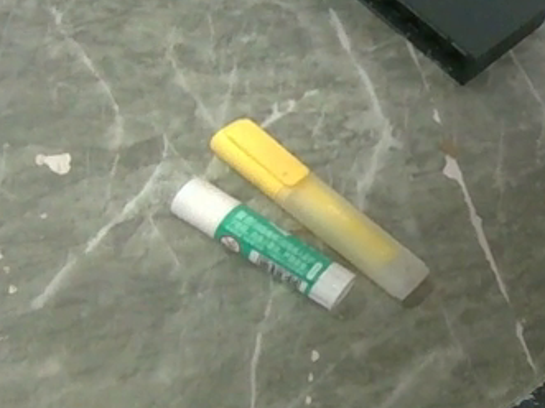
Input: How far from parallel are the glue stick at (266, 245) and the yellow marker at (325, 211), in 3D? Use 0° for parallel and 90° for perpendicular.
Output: 6 deg
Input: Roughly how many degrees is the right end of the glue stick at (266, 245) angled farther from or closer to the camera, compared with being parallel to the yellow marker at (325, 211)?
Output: 0 deg
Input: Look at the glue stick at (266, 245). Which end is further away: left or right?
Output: Left
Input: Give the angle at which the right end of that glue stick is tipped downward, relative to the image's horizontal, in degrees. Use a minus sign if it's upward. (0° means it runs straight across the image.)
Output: 33
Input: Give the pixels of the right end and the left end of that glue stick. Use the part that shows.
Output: (344, 295) and (180, 190)
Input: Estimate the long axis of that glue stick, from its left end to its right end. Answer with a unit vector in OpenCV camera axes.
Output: x=0.78, y=0.57, z=-0.26
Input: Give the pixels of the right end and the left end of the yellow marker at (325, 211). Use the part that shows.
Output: (416, 287) and (223, 127)
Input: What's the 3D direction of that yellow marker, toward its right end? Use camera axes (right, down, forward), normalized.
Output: x=0.72, y=0.65, z=-0.26
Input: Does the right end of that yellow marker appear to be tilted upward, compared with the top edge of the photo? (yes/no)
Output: No
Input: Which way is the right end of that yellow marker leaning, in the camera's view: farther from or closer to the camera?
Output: Closer
